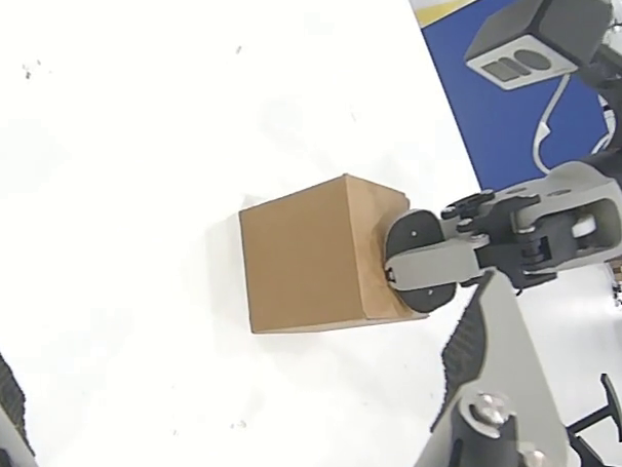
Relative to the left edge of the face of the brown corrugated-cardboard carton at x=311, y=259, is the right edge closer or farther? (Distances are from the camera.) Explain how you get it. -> Normal (right, down, forward): x=-0.50, y=-0.10, z=-0.86
Result: Closer
